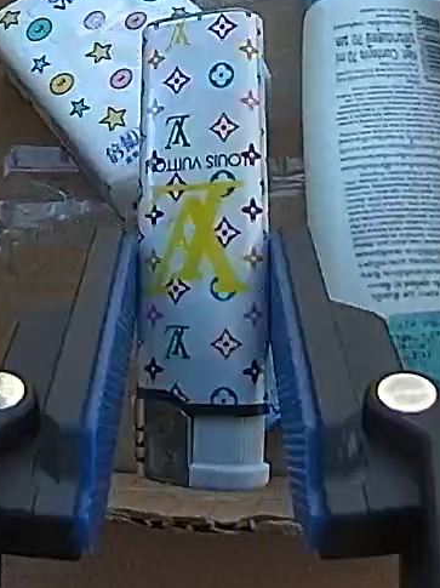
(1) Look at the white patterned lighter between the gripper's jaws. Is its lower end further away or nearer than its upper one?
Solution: nearer
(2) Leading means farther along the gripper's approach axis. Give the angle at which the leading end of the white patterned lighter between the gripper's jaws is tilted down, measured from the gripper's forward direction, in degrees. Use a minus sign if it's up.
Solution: -53
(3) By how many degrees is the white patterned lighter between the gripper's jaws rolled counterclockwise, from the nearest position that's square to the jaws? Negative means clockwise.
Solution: -2
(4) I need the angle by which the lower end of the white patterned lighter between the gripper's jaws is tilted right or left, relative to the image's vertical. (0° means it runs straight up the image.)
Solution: 1 degree left
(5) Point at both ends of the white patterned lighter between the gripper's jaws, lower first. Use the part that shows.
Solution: (x=197, y=489) and (x=209, y=10)
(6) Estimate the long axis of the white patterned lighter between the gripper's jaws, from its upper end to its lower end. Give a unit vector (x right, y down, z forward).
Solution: (-0.02, 1.00, -0.09)
